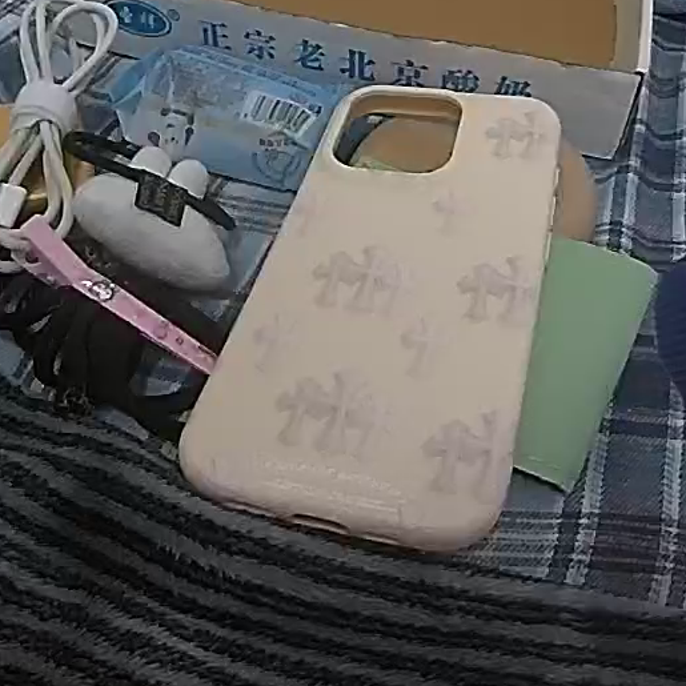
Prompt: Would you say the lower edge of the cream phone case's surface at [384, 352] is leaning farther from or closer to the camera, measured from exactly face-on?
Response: closer

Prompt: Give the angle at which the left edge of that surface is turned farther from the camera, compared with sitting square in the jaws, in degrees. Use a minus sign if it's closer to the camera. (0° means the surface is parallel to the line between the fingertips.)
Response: 7

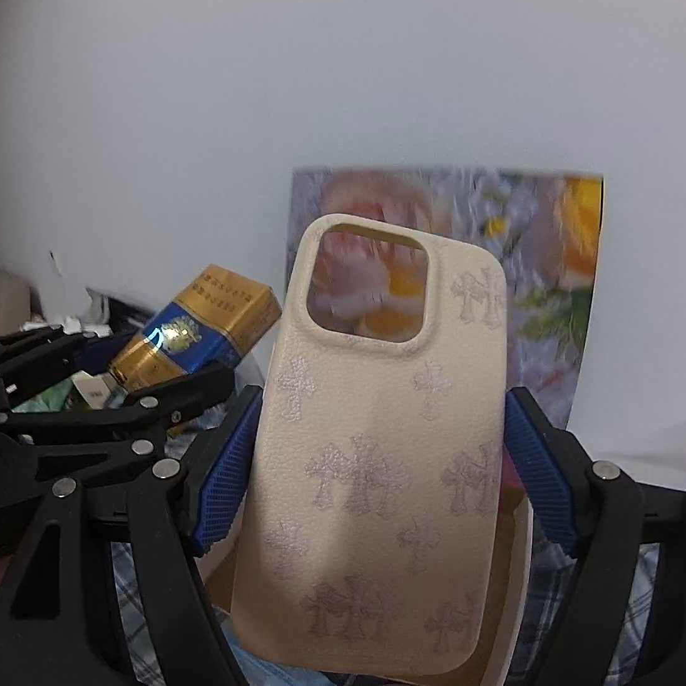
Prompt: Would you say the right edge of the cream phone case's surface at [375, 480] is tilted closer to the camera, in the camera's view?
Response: no

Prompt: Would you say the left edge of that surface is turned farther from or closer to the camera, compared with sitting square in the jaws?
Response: closer

